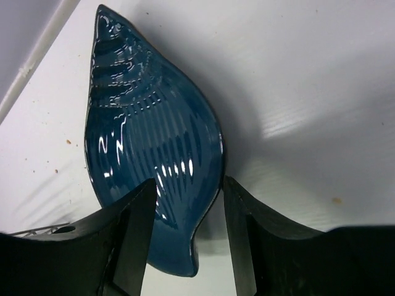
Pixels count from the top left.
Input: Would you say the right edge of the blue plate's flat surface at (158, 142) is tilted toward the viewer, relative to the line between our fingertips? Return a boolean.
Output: true
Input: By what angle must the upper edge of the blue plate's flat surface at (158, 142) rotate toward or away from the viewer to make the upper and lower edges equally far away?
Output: turn it away from the viewer by 7 degrees
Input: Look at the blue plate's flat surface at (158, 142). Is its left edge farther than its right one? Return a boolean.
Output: true
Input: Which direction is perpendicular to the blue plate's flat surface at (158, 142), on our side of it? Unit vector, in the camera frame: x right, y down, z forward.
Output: (-0.53, 0.10, -0.84)
